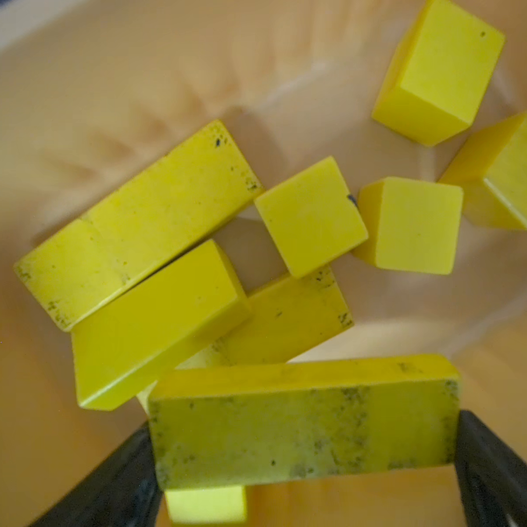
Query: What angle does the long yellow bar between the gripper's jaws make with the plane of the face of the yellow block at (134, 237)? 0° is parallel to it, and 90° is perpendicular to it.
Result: 2°
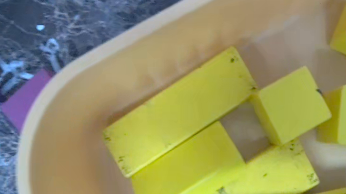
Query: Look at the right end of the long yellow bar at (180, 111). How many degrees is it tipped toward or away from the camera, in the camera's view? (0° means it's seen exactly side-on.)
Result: toward the camera by 1°
